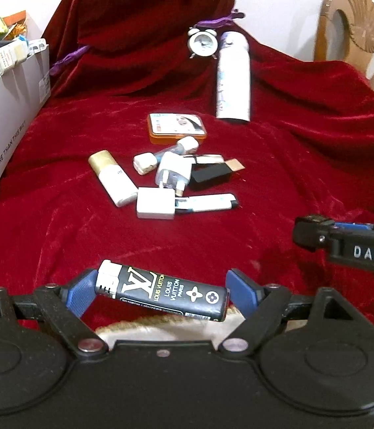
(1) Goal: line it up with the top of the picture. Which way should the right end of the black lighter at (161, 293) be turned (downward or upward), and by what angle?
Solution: turn it 15° up
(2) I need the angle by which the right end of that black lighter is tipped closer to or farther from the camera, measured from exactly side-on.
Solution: 3° closer
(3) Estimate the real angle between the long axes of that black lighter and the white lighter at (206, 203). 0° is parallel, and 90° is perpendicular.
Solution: 27°
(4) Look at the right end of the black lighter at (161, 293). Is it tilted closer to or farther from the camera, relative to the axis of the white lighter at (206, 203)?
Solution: closer
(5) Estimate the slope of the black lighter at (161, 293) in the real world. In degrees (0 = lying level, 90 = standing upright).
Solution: 5°
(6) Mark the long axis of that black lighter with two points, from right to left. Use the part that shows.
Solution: (227, 308) and (96, 273)
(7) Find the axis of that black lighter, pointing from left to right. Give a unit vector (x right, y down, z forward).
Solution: [0.97, 0.23, -0.03]
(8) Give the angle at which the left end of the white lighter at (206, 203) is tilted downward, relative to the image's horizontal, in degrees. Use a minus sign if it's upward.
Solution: 5
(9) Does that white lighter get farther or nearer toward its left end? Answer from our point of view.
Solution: nearer
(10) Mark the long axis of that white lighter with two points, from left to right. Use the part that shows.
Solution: (175, 206) and (237, 200)
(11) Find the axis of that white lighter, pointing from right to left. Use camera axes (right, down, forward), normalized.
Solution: [-0.95, 0.09, -0.30]
